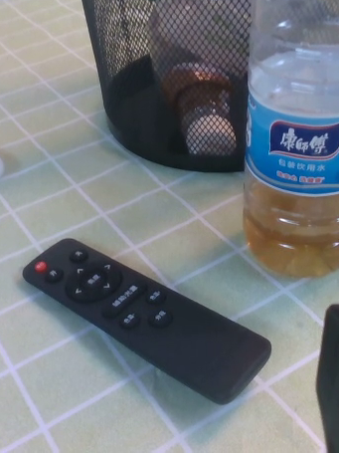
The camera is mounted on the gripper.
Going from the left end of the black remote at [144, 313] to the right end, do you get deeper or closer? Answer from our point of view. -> closer
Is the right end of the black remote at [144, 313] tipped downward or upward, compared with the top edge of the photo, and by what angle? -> 32° down
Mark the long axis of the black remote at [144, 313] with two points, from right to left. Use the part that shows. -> [255, 383] and [38, 245]
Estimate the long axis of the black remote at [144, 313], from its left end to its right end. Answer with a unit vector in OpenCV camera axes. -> [0.73, 0.36, -0.58]
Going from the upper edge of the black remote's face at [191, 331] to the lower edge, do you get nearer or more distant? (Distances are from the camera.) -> nearer
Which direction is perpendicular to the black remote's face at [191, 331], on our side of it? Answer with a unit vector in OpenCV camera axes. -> [-0.14, -0.74, -0.66]
